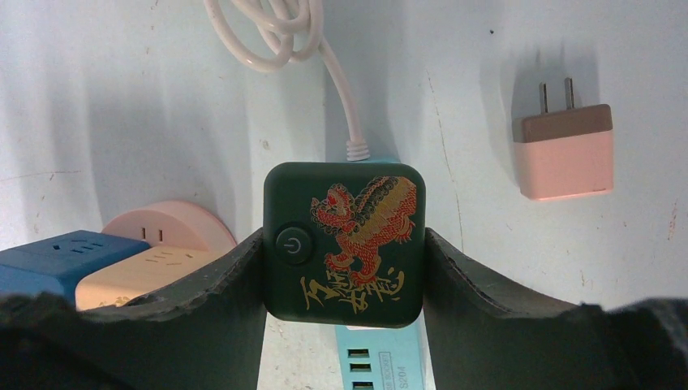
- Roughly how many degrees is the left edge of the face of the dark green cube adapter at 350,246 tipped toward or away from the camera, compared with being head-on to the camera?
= away by 6 deg
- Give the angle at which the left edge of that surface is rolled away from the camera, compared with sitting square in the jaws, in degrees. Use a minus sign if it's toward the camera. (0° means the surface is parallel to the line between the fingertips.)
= 6
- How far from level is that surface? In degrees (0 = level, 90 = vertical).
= 9 deg
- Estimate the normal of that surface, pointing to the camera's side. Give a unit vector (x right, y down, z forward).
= x=-0.12, y=0.02, z=-0.99
